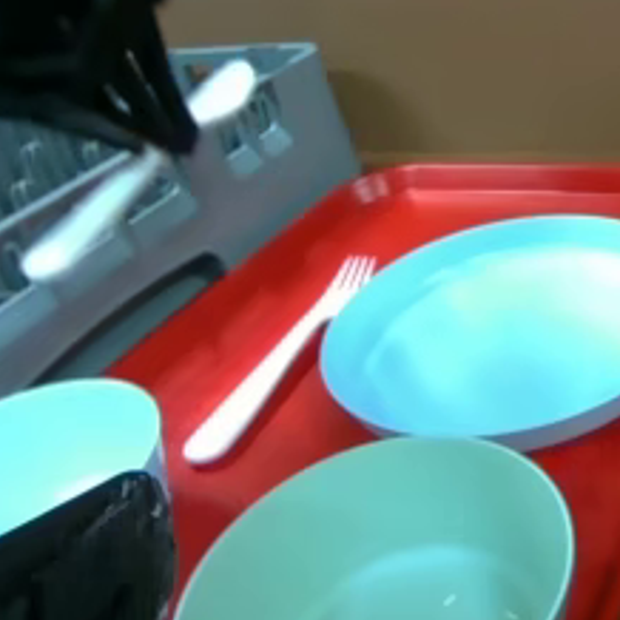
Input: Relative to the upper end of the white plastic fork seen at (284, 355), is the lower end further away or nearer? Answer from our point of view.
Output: nearer
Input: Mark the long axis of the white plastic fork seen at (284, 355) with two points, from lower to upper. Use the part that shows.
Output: (192, 464) and (369, 256)
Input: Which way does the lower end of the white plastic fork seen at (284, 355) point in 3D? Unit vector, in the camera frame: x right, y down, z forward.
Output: (-0.47, 0.56, -0.69)
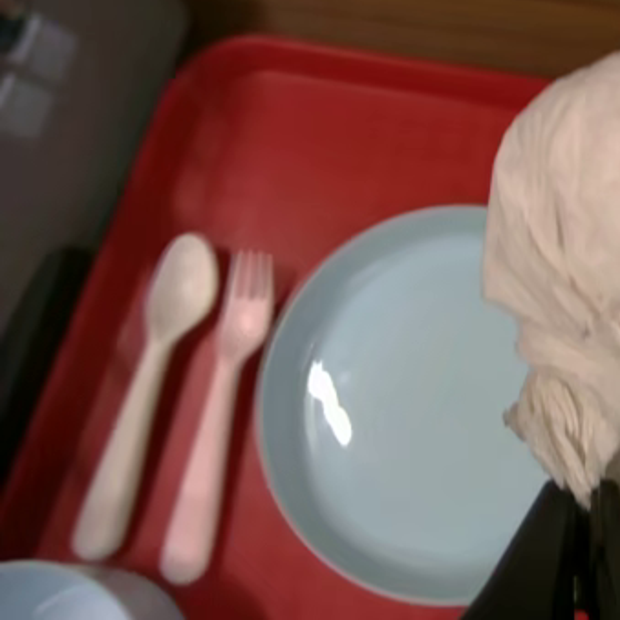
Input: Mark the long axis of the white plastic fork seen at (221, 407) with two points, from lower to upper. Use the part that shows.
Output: (175, 584) and (261, 253)
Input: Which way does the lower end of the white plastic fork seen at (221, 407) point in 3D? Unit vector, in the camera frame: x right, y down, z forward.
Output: (-0.20, 0.97, -0.13)
